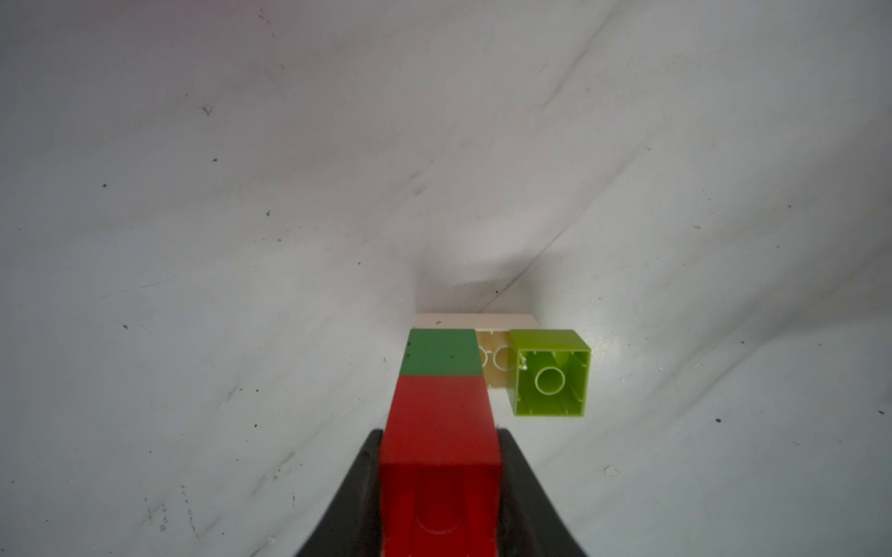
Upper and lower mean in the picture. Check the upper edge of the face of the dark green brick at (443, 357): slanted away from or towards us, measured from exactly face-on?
away
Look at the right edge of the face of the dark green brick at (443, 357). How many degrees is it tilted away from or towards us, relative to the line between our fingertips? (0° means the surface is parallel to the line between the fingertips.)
away by 1°
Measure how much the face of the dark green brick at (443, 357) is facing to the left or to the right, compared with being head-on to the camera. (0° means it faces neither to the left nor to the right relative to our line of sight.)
right by 2°
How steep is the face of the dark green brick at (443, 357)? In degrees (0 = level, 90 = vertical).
89°
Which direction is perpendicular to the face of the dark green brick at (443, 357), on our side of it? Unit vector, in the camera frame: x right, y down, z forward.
(0.02, -0.96, -0.28)
